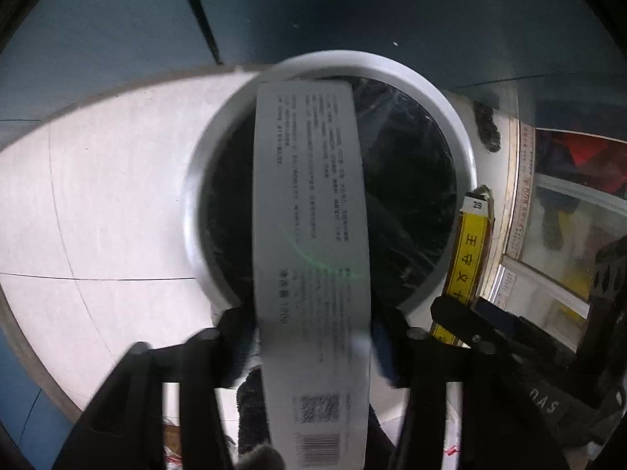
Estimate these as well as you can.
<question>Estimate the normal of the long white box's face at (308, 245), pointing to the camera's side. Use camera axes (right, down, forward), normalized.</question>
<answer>x=0.07, y=-0.07, z=-1.00</answer>
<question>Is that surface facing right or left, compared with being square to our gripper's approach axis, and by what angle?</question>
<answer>right by 3 degrees</answer>
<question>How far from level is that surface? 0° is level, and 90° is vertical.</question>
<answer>24 degrees</answer>
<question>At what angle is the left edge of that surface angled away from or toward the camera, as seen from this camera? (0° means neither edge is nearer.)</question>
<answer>toward the camera by 3 degrees</answer>
